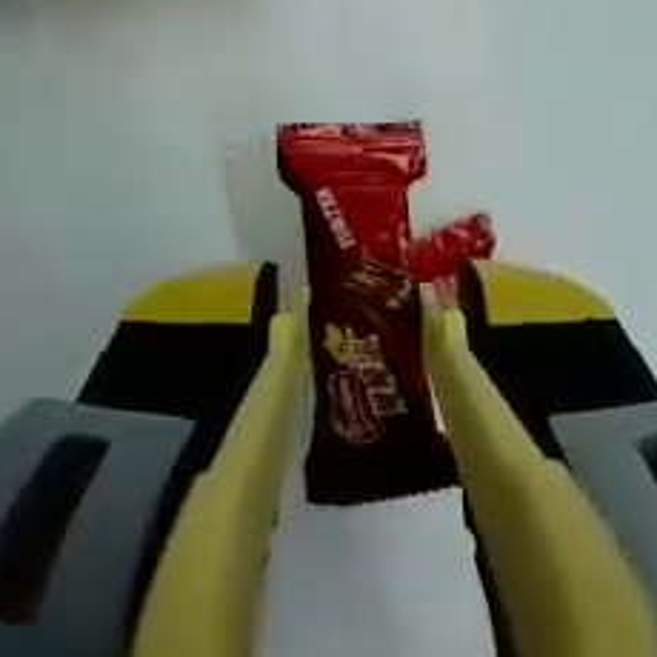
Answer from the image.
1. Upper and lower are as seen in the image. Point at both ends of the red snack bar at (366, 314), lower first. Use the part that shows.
(380, 502) and (353, 122)
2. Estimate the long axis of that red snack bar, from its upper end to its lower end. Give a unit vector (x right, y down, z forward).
(0.05, 1.00, -0.02)
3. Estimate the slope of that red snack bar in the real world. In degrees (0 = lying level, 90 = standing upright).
1 degree
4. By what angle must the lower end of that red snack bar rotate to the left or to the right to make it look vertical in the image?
turn it 4 degrees to the left
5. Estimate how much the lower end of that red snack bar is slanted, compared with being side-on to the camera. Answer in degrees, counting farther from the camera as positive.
-3
